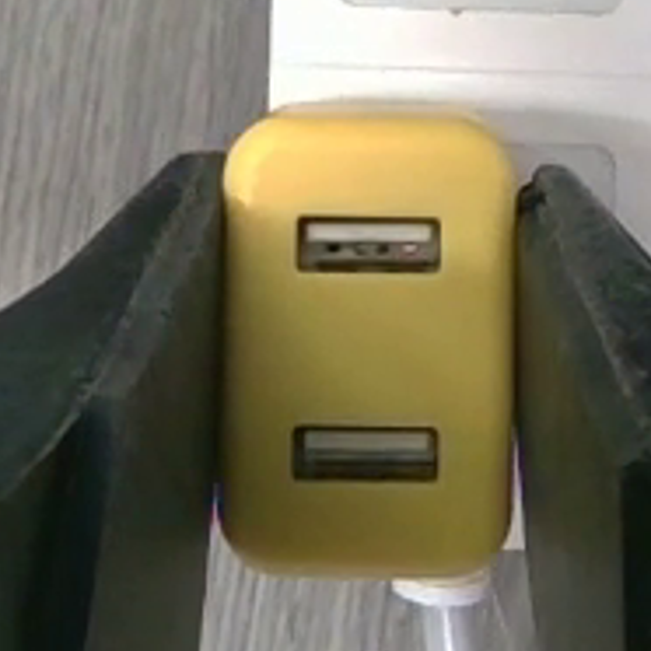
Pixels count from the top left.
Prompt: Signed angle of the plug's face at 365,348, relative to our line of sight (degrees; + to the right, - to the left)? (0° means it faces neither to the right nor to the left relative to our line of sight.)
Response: 1

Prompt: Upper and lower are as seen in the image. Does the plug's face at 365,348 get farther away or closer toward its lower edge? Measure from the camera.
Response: farther away

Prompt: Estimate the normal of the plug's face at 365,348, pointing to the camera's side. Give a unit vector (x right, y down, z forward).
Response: x=-0.01, y=0.13, z=-0.99

